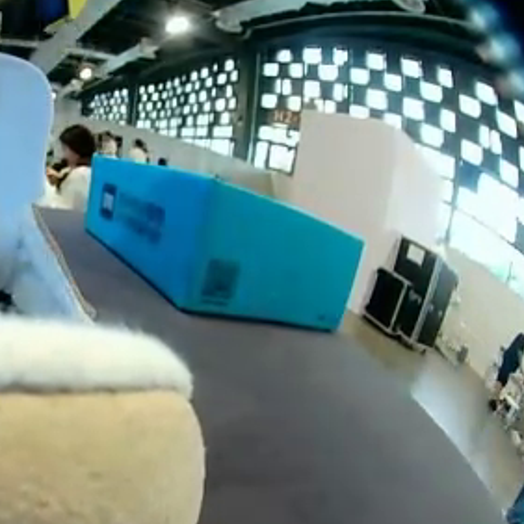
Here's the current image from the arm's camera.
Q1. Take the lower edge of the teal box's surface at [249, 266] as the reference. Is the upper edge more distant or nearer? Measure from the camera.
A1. Nearer

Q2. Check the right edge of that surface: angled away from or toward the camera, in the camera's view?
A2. Away from the camera

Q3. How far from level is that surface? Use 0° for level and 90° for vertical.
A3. 89°

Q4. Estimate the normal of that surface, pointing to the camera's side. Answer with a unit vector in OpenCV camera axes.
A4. [0.64, 0.33, -0.70]

